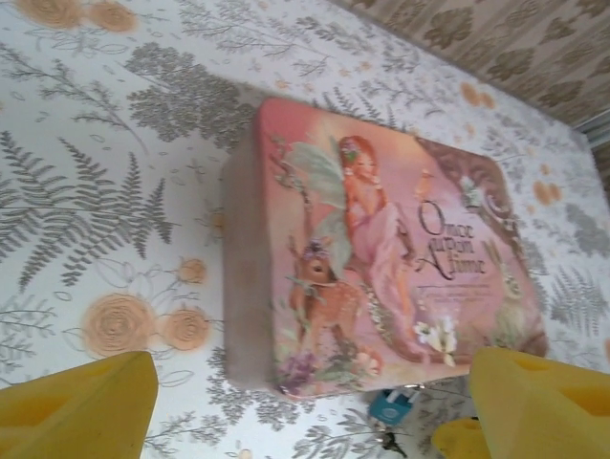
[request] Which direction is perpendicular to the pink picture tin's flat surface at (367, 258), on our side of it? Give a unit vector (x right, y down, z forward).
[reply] (0.49, -0.31, -0.82)
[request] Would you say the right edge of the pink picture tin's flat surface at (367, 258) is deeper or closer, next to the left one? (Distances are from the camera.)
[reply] Deeper
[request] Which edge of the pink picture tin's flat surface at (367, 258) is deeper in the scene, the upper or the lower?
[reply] Upper
